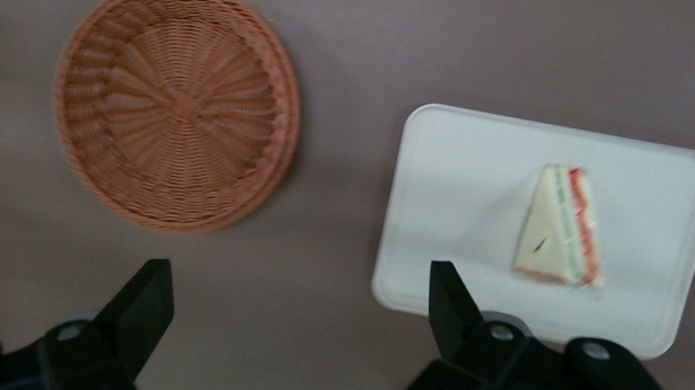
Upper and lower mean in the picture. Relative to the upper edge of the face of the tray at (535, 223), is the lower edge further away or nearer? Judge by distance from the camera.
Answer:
further away
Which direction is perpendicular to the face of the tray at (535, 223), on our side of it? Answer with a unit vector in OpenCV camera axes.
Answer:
[-0.05, 0.26, -0.97]
